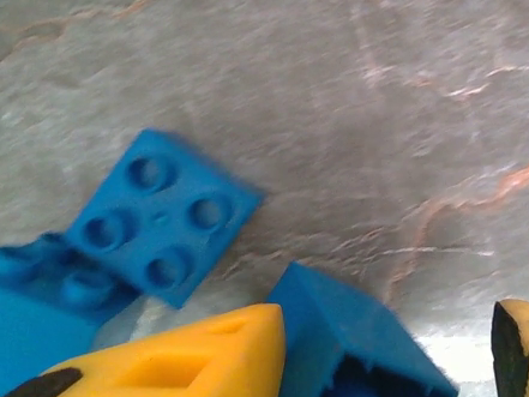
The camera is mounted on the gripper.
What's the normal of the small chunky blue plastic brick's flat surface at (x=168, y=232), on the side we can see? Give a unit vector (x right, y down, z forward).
x=-0.14, y=0.08, z=-0.99
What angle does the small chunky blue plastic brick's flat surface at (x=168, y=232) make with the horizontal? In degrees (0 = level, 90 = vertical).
2 degrees
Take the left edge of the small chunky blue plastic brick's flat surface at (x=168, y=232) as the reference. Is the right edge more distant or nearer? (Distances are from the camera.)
nearer
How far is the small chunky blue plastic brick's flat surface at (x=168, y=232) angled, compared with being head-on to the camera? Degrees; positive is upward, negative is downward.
-8
